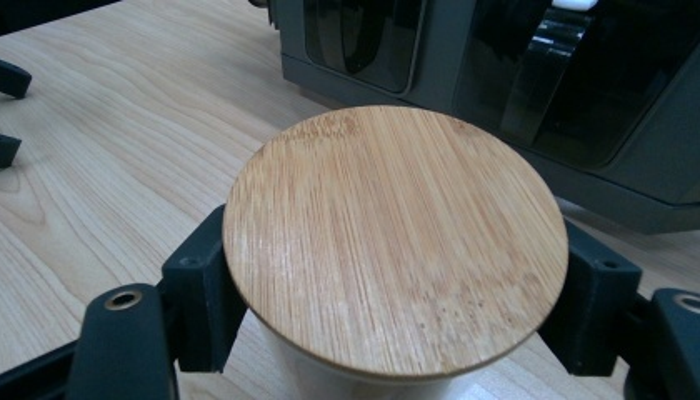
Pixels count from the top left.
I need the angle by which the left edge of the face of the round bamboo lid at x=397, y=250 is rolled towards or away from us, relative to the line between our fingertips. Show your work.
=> Normal (right, down, forward): (-0.02, -0.64, -0.77)
Line between the fingertips: (1.00, 0.01, 0.02)
Result: 2° away
